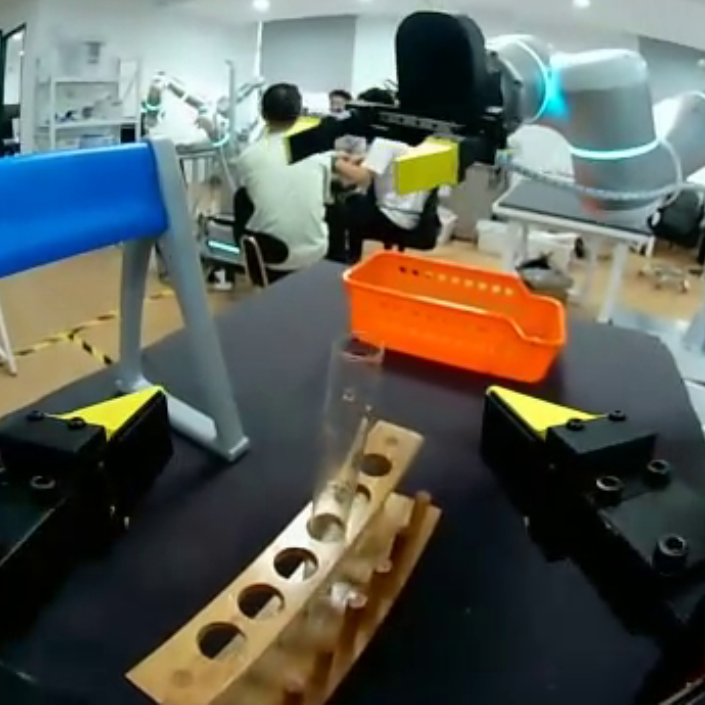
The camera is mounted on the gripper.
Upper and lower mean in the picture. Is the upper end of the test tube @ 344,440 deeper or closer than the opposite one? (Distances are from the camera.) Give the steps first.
Ends: upper 358,336; lower 328,541
Axis, lower to upper (right, down, forward): (0.10, -0.83, -0.55)
Result: closer
